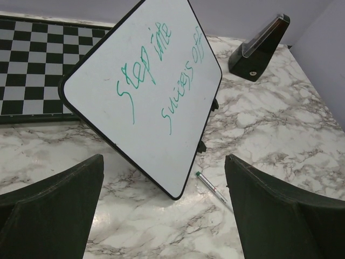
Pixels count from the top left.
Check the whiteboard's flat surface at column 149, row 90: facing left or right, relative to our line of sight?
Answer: right
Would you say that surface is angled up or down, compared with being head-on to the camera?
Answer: up
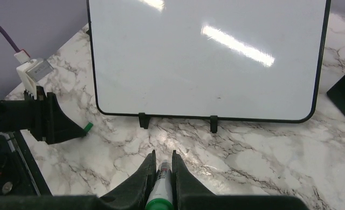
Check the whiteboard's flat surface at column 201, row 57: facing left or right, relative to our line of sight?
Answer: left
